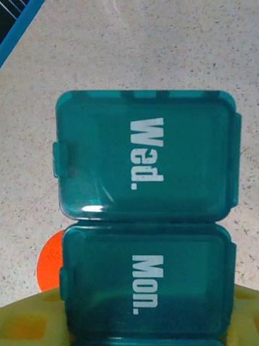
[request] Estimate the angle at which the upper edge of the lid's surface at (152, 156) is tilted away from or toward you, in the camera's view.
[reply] Toward me by 2°.
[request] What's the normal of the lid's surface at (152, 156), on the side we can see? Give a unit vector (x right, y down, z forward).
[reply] x=-0.04, y=0.09, z=-1.00
